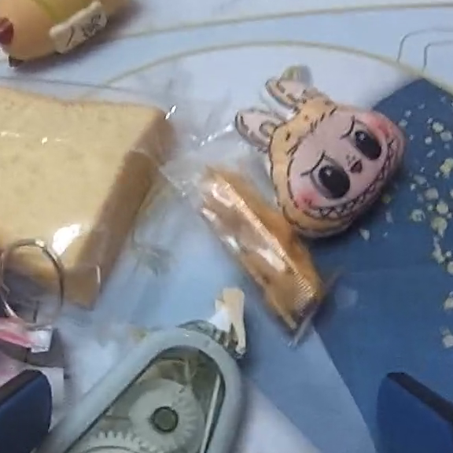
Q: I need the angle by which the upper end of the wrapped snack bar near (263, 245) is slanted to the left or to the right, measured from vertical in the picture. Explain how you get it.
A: Ends: upper (207, 167); lower (318, 322)
Result: Left by 36°
